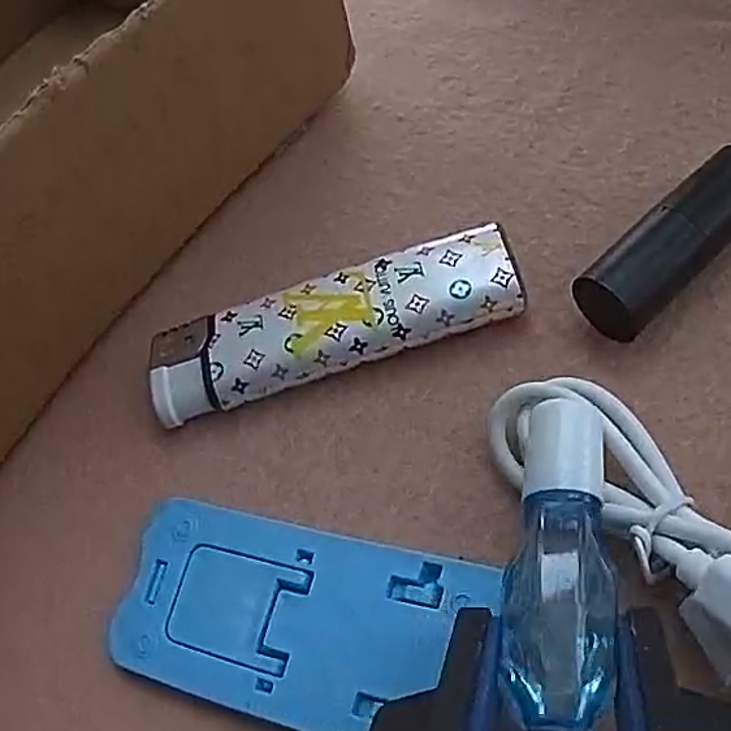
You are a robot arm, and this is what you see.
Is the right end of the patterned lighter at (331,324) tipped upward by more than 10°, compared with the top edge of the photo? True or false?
True

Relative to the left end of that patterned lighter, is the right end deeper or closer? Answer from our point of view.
Closer

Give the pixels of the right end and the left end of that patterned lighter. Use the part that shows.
(517,265) and (149,390)

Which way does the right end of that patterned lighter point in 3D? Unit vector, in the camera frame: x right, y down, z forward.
(0.95, -0.31, -0.11)

